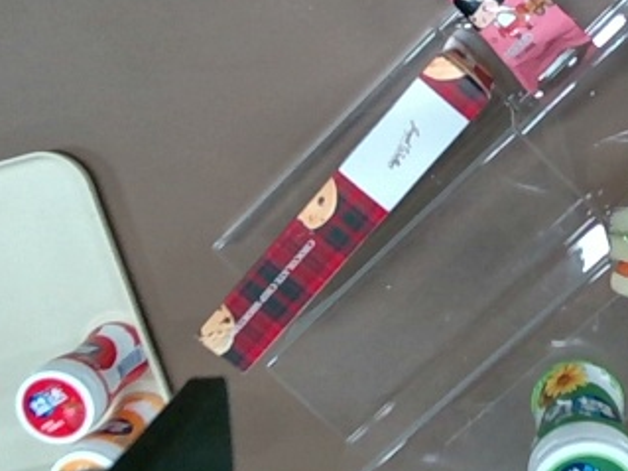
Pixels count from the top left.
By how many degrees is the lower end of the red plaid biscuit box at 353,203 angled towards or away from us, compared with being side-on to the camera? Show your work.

Ends: lower 219,356; upper 476,63
Axis, upper to lower (right, down, forward): [-0.59, 0.68, 0.44]
Result: 24° away

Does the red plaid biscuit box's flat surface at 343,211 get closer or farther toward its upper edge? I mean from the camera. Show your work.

Normal (right, down, forward): [-0.27, 0.34, -0.90]
Result: closer

